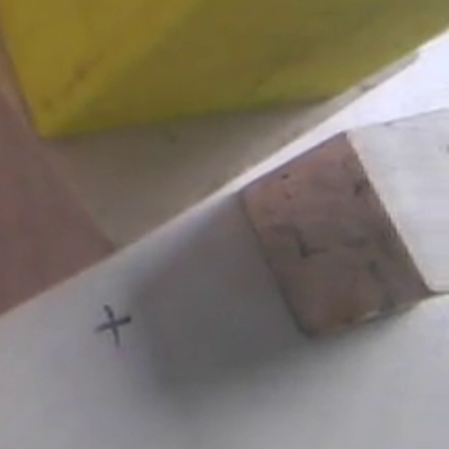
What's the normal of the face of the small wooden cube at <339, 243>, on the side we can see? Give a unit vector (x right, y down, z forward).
(-0.72, 0.22, -0.66)
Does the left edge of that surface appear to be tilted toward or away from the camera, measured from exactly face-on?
away
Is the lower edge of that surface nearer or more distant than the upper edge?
more distant
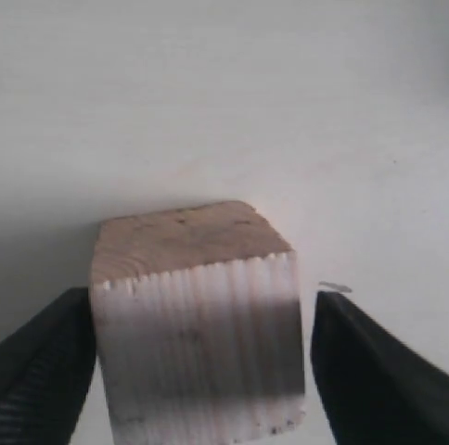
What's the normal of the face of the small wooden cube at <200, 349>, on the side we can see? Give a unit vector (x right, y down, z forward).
(0.21, 0.27, -0.94)
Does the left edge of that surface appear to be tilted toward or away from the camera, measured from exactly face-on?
toward
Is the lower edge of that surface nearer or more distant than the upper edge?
more distant
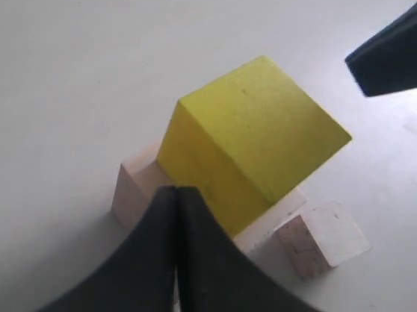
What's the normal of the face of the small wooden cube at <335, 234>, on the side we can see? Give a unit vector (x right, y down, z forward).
(0.28, -0.49, -0.82)
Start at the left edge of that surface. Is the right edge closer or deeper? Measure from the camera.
deeper
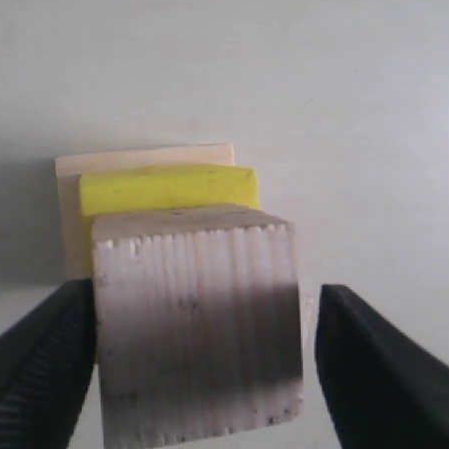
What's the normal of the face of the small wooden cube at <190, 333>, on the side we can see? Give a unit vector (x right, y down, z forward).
(0.27, 0.16, -0.95)
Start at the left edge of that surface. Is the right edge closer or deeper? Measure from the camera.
deeper
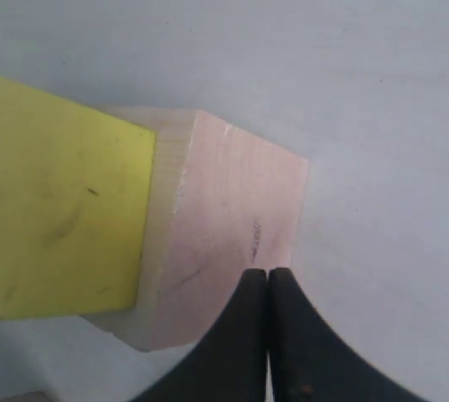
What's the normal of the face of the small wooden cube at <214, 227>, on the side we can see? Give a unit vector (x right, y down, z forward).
(0.75, 0.07, -0.66)
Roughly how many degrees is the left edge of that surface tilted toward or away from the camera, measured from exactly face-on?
toward by 48°
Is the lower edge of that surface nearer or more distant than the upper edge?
more distant
